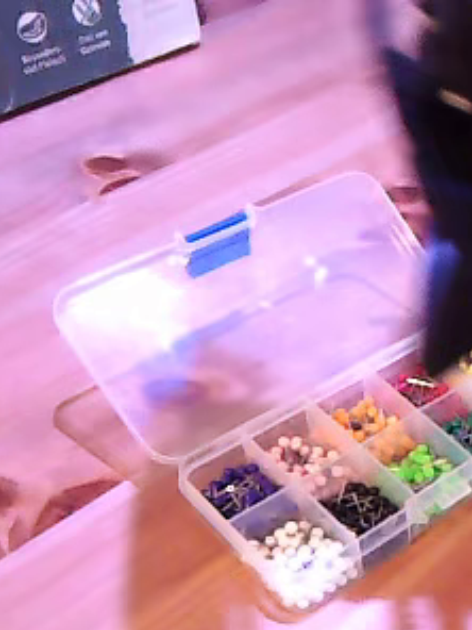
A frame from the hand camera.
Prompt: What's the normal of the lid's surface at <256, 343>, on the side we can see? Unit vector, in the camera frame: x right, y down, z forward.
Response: (-0.14, -0.76, -0.64)

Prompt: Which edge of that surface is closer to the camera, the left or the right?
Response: the right edge

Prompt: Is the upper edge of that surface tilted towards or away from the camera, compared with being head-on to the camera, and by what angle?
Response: away from the camera by 48°

